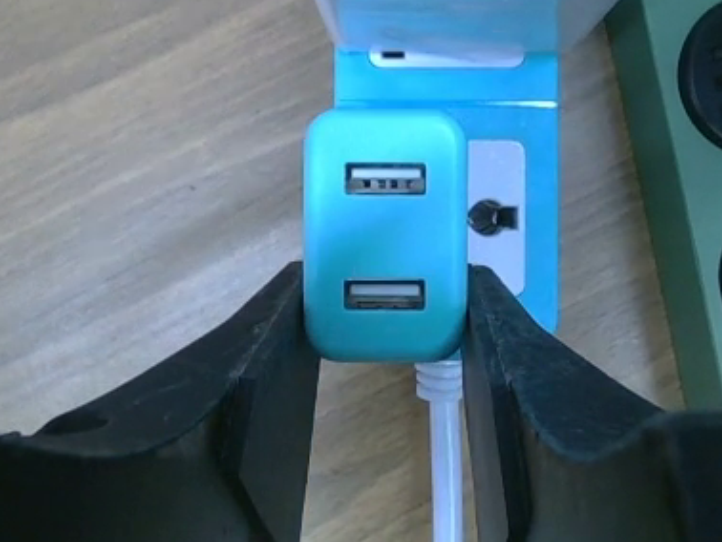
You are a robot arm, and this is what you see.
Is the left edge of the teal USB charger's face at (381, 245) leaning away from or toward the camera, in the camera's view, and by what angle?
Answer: away from the camera by 1°
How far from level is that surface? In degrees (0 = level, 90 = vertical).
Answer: 2°
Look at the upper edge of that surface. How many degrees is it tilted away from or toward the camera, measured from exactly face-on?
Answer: toward the camera by 3°
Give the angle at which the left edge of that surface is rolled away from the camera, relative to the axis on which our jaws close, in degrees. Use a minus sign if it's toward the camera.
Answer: -3
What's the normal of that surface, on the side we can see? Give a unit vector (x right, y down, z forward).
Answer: (-0.04, 0.09, -0.99)
